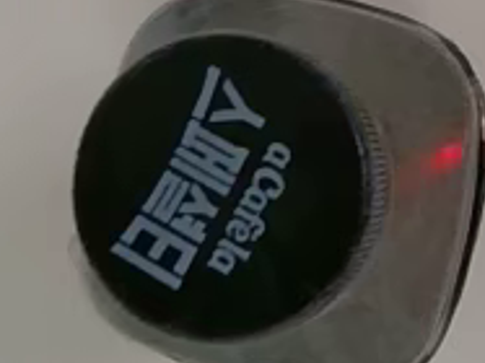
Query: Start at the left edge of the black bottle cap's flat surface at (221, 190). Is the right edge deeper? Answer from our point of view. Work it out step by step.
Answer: Normal (right, down, forward): (-0.19, 0.01, -0.98)
Result: no
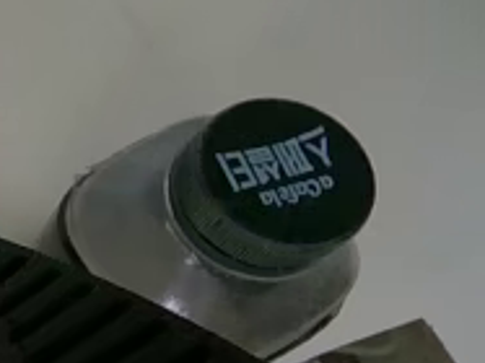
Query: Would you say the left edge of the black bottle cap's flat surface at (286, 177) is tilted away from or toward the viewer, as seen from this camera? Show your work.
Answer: Normal (right, down, forward): (0.38, -0.39, -0.84)
Result: toward the viewer
